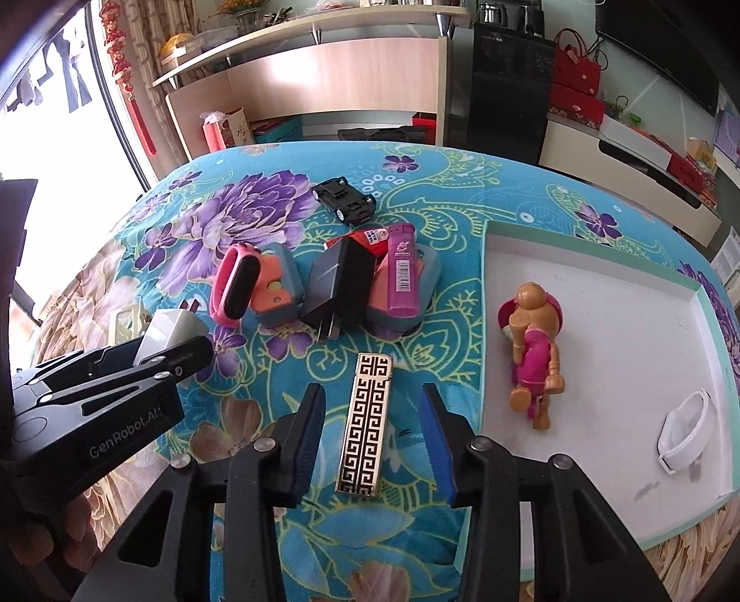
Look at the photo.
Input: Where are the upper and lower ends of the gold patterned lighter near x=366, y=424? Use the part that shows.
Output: x=376, y=352 and x=355, y=494
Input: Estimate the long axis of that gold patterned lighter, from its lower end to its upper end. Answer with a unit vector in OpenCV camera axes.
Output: x=0.13, y=-0.76, z=0.63
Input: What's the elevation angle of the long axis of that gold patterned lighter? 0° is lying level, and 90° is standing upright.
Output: 3°
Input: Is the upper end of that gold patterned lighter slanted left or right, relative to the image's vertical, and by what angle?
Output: Right by 8°
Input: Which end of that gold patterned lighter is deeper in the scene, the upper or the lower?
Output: Upper
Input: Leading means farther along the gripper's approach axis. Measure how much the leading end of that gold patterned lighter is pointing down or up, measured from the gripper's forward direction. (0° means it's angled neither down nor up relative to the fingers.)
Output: Up by 39°
